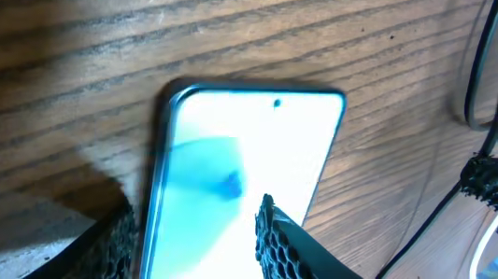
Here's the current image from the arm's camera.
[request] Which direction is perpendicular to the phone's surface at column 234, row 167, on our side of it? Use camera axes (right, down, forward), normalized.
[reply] x=0.57, y=0.46, z=-0.68
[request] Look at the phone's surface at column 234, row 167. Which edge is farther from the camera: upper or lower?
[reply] lower
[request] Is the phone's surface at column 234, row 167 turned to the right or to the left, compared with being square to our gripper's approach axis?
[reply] right
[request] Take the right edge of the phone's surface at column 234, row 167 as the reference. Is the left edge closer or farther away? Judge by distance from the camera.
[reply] closer
